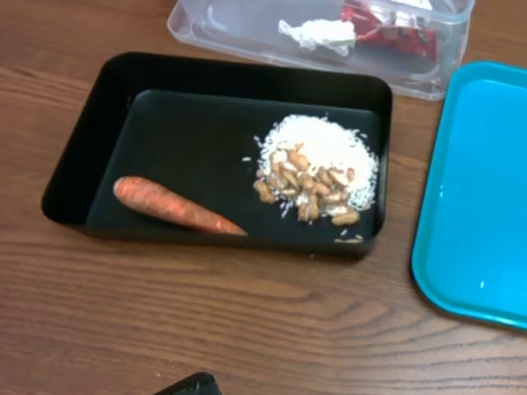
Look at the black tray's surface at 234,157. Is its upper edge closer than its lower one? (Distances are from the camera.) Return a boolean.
false
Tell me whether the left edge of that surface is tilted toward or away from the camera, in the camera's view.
away
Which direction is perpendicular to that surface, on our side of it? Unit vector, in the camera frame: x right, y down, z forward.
(-0.20, -0.51, -0.84)
